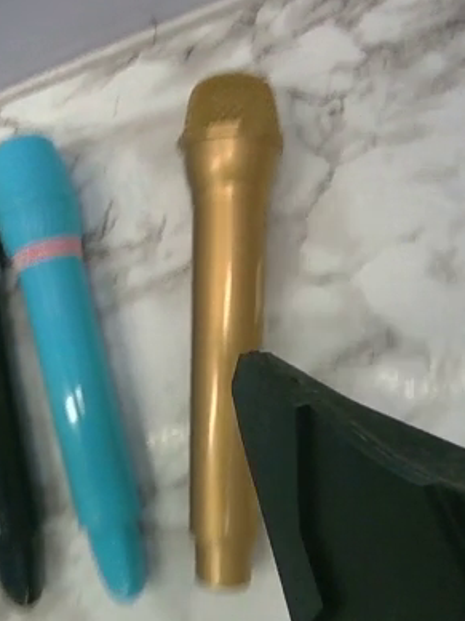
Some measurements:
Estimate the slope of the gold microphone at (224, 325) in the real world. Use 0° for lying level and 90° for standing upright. 4 degrees
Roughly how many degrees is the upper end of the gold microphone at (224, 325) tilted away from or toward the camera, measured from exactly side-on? 1 degree away
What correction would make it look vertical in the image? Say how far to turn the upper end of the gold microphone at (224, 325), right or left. turn it 2 degrees left
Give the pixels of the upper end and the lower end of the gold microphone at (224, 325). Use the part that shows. (232, 74) and (213, 587)
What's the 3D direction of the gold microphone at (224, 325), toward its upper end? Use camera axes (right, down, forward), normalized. (0.04, -1.00, 0.03)
